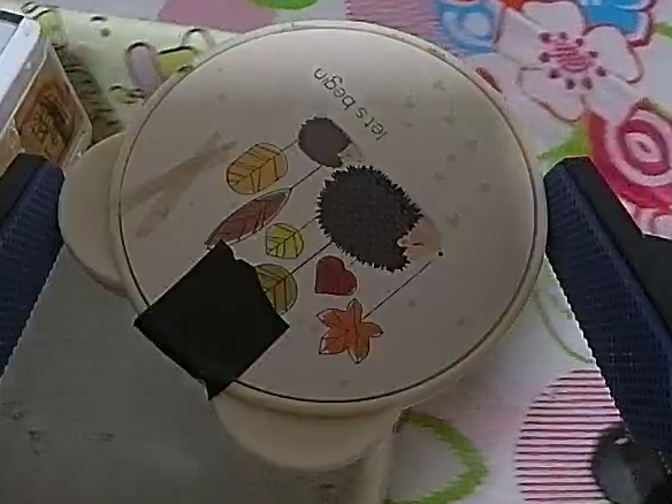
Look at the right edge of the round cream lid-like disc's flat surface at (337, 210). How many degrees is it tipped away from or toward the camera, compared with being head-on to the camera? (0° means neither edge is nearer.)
Away by 2 deg
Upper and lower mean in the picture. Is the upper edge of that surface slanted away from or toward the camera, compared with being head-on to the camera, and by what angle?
Away by 24 deg
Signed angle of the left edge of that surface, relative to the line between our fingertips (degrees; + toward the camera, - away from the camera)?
0
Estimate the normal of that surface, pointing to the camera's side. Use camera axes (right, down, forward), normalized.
[0.03, -0.35, -0.94]
